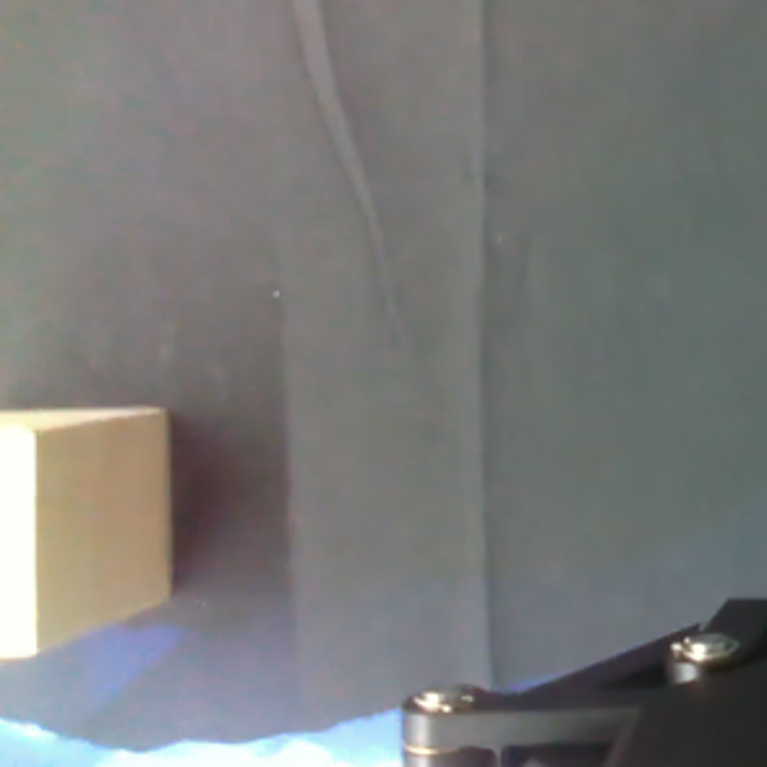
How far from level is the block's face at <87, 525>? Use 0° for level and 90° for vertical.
90 deg

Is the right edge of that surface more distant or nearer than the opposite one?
More distant

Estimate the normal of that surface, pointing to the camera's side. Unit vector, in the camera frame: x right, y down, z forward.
x=0.90, y=-0.01, z=-0.43

